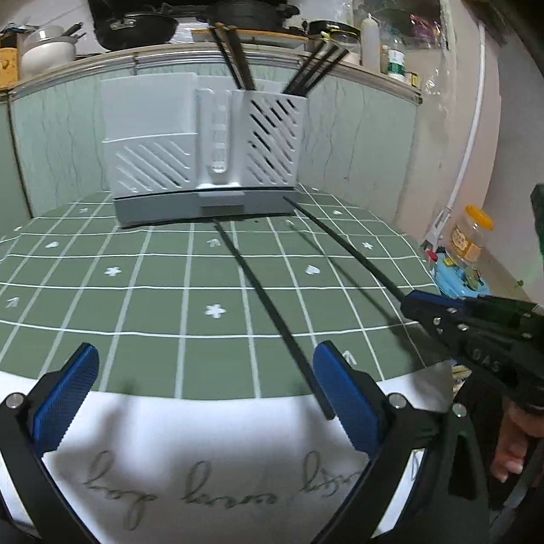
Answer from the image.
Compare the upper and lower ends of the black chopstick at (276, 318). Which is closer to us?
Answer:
Lower
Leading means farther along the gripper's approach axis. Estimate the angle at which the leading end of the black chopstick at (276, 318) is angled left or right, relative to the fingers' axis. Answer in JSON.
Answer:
{"direction": "left", "degrees": 16}
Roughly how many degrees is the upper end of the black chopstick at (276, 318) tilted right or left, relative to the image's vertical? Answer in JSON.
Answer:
{"direction": "left", "degrees": 31}
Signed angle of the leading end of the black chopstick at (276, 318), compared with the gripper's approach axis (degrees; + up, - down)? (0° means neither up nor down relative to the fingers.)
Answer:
24
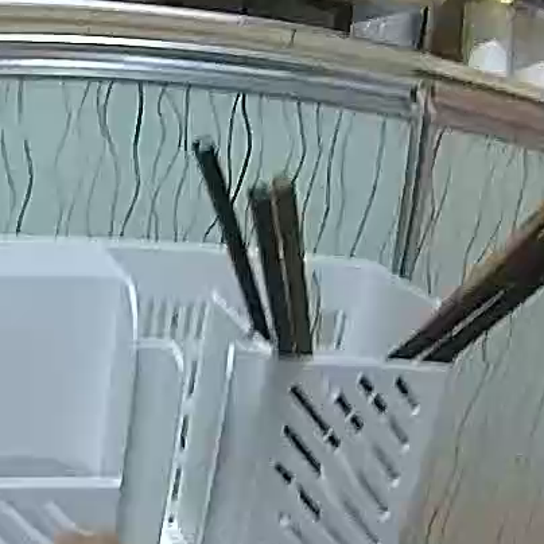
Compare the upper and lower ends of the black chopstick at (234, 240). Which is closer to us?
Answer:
Upper
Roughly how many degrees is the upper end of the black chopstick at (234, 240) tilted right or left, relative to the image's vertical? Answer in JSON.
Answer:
{"direction": "left", "degrees": 17}
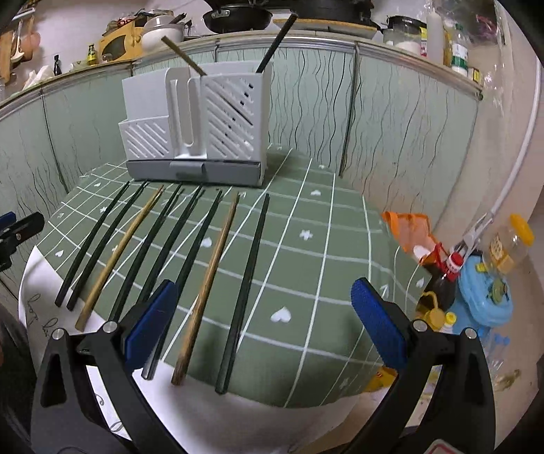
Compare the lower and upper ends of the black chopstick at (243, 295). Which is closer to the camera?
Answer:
Lower
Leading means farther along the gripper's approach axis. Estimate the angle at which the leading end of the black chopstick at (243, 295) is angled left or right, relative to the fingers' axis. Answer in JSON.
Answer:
{"direction": "right", "degrees": 9}
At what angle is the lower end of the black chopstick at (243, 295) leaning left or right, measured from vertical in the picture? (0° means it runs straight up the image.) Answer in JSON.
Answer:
{"direction": "left", "degrees": 13}
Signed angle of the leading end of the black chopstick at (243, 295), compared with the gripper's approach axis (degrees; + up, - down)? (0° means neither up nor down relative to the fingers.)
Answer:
25
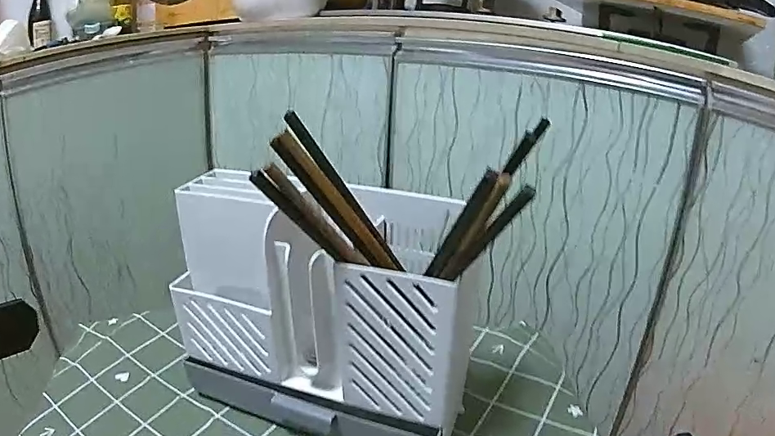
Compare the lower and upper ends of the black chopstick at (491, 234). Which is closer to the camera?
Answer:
Upper
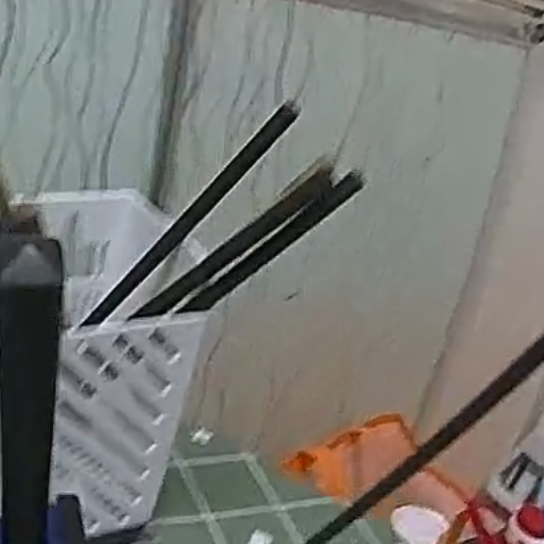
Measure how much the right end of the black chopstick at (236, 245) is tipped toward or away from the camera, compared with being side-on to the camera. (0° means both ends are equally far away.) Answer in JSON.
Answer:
{"direction": "toward", "degrees": 21}
